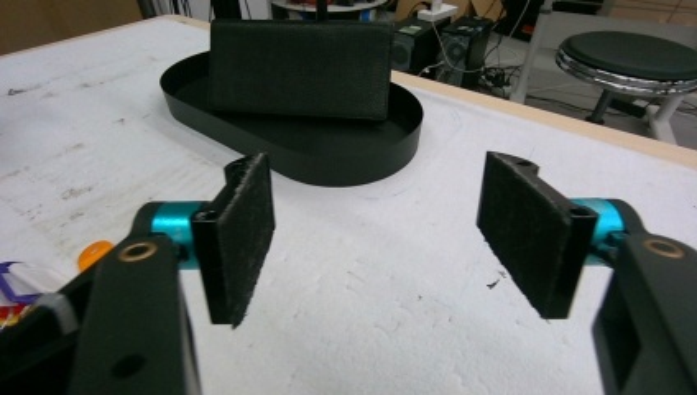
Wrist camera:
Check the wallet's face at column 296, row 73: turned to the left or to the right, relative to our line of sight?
To the left.
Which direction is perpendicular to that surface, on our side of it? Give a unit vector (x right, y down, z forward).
[-0.14, 0.11, -0.98]
